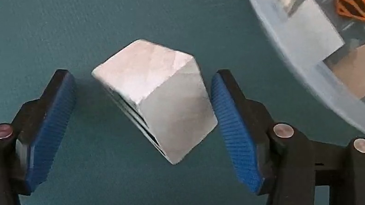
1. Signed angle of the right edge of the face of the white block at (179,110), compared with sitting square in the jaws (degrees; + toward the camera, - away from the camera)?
-28
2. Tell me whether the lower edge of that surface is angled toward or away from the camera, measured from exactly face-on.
away
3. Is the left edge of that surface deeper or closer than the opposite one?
closer
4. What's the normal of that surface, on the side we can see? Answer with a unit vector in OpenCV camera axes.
[0.58, 0.45, -0.68]
